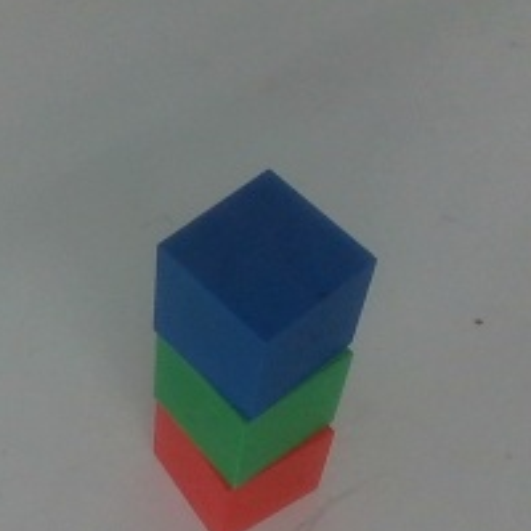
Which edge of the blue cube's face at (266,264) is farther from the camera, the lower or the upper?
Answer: The upper edge.
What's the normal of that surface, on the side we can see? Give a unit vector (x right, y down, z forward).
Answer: x=0.06, y=-0.50, z=-0.86
